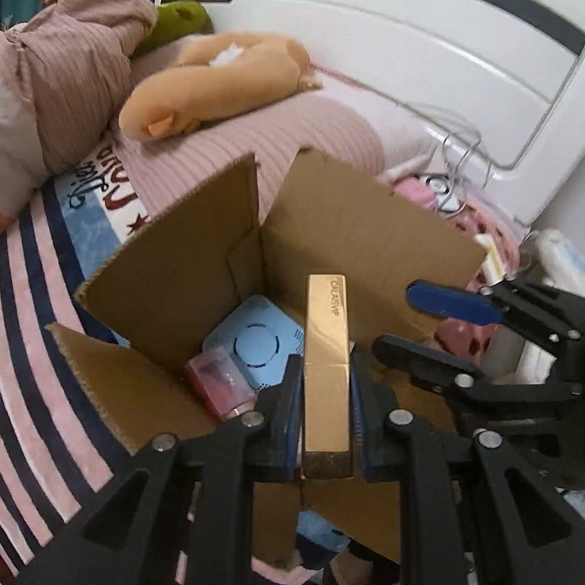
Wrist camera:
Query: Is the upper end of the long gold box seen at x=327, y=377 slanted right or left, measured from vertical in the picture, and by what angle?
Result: 0°
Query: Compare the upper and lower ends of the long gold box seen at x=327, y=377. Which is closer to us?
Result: The lower end
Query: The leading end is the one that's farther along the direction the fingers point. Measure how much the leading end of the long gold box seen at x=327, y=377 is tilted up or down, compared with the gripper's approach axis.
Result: Up by 43°
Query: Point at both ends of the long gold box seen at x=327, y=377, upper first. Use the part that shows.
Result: x=326, y=274 and x=327, y=479
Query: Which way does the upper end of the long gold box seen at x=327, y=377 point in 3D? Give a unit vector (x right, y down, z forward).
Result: (0.06, -0.86, 0.50)
